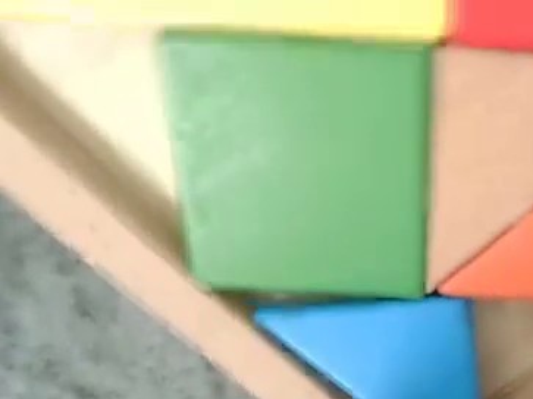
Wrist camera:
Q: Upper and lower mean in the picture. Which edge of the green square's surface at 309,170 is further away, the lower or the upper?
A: The lower edge.
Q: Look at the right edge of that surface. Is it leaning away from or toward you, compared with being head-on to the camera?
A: Toward me.
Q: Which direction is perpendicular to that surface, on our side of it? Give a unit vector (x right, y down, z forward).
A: x=-0.28, y=0.30, z=-0.91
